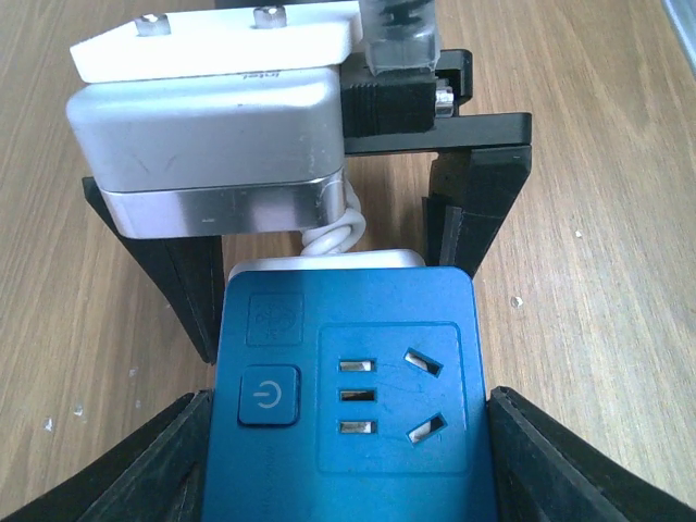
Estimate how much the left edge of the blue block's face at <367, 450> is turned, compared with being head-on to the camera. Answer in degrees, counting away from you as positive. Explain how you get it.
Normal (right, down, forward): (-0.05, -0.43, -0.90)
Result: 1
